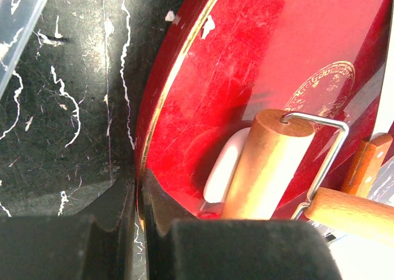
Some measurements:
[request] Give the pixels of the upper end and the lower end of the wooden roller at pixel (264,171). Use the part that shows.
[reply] (288,112) and (240,227)
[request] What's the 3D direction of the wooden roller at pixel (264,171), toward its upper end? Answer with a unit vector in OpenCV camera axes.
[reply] x=0.20, y=-0.87, z=-0.46
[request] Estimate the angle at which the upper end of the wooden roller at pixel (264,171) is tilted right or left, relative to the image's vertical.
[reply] 23° right
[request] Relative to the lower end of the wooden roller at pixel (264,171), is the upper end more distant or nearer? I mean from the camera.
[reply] nearer
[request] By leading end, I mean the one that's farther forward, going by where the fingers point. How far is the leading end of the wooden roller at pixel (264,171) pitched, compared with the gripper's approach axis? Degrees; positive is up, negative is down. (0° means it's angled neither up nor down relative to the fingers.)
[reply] 70
